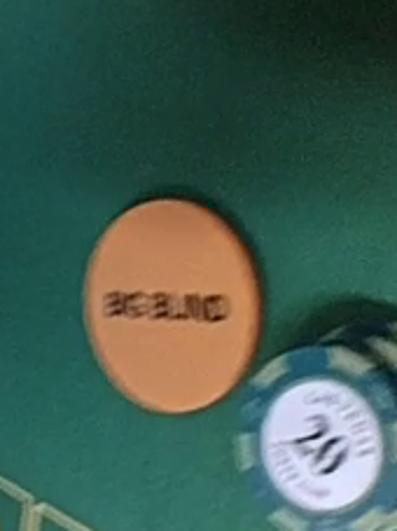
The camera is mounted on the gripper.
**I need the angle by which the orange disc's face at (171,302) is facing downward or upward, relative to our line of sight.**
down by 7 degrees

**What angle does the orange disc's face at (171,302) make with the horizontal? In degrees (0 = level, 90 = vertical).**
1 degree

